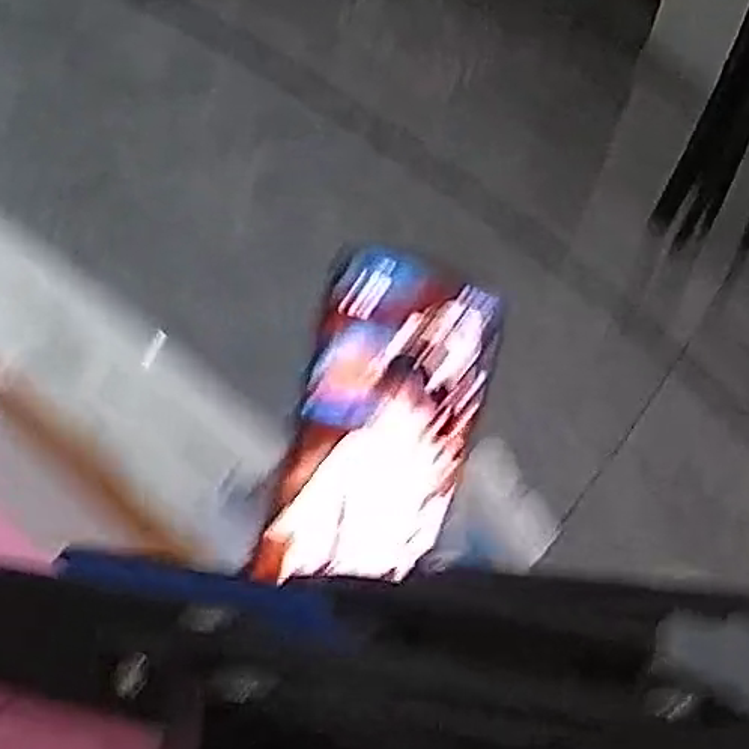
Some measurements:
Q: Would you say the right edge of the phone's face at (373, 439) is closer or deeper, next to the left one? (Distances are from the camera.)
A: Deeper.
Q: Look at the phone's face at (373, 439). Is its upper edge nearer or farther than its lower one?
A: Nearer.
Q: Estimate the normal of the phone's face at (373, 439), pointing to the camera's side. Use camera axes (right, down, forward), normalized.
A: [0.38, 0.18, -0.91]
